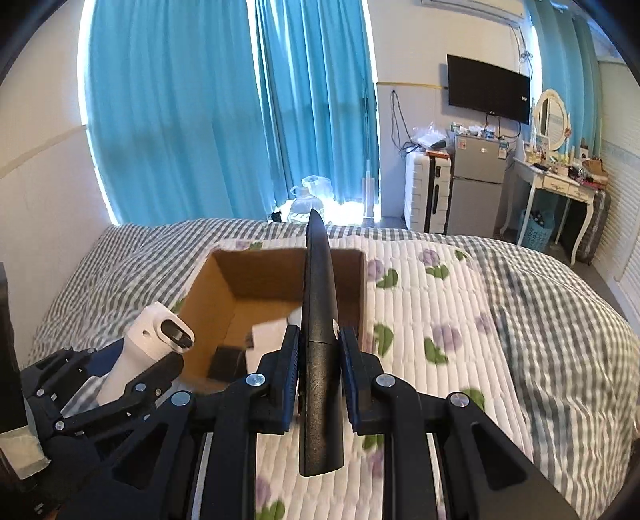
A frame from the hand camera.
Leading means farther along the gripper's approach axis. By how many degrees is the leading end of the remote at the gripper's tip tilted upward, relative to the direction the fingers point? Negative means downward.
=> 30
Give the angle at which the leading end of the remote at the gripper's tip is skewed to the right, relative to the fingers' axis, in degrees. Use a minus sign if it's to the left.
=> -1
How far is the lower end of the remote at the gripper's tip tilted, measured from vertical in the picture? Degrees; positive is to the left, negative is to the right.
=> -1
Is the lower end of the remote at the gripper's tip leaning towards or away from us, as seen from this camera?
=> towards
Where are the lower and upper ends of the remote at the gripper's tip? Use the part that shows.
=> x=322, y=476 and x=316, y=210
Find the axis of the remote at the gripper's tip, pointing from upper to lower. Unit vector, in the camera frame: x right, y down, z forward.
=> (0.02, 0.69, -0.73)
